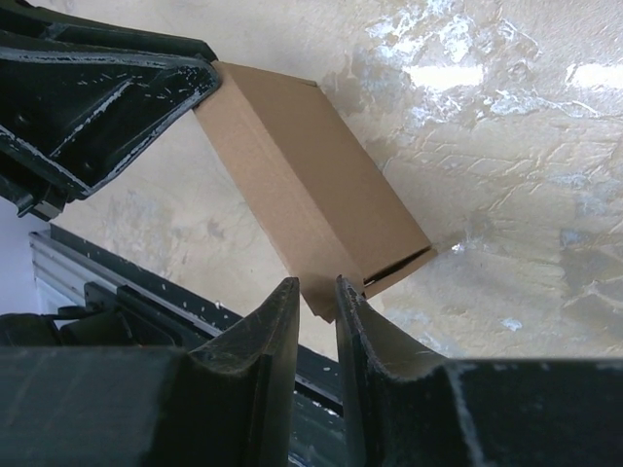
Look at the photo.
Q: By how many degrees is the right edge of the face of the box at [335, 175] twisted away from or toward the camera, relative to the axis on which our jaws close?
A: 38° away
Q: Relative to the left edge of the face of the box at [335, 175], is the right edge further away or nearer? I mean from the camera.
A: Further away
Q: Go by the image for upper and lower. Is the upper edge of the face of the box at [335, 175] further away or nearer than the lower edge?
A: Further away
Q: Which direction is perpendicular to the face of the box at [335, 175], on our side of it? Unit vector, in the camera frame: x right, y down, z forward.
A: [0.60, -0.54, -0.59]
